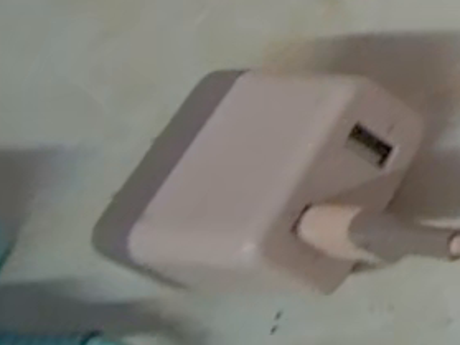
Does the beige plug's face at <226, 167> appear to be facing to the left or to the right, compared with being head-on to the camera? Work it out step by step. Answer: Normal (right, down, forward): [-0.62, -0.47, -0.62]
Result: left
